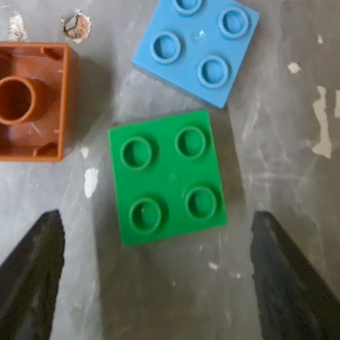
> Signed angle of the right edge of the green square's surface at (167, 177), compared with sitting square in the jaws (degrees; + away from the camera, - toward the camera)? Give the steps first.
Normal (right, down, forward): [0.12, 0.15, -0.98]
Line between the fingertips: [1.00, 0.00, 0.05]
Result: 4
